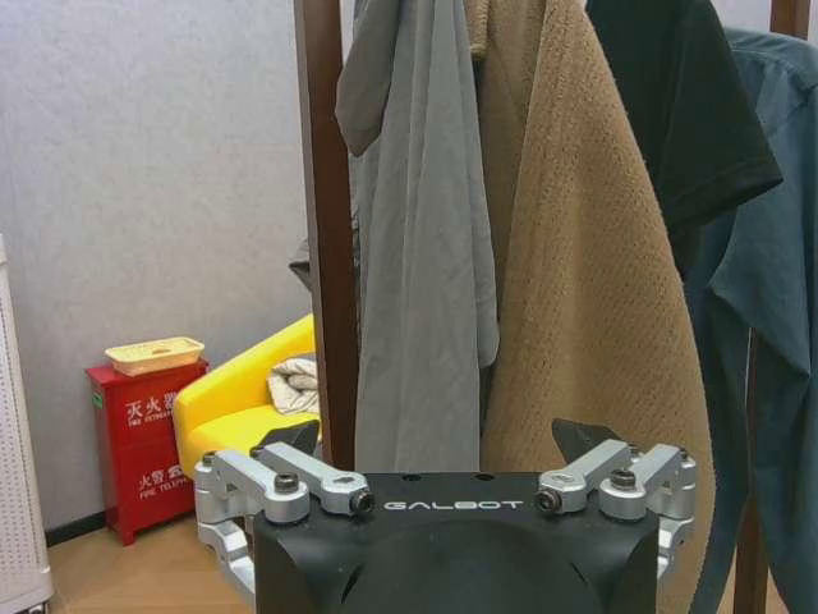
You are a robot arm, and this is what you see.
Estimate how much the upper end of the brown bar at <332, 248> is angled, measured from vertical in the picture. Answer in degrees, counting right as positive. -4
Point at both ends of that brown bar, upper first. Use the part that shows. <317, 0> and <347, 469>
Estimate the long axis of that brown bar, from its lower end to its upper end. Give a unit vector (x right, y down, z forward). [-0.05, -0.99, -0.11]
